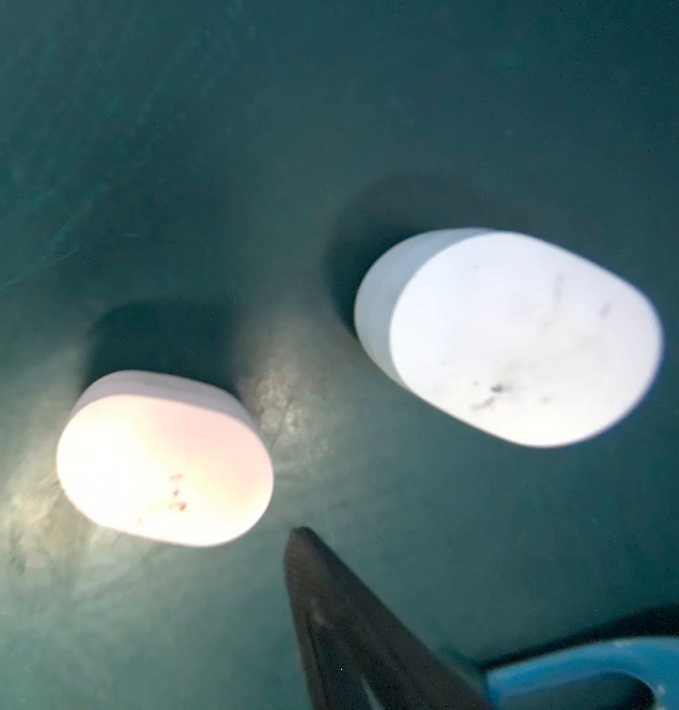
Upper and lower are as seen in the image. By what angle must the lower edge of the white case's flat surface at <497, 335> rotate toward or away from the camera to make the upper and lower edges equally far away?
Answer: turn it toward the camera by 15°
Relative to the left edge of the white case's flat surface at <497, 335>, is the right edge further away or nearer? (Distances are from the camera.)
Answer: further away
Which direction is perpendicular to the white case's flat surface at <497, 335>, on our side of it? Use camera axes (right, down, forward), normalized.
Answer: x=0.37, y=0.24, z=-0.89
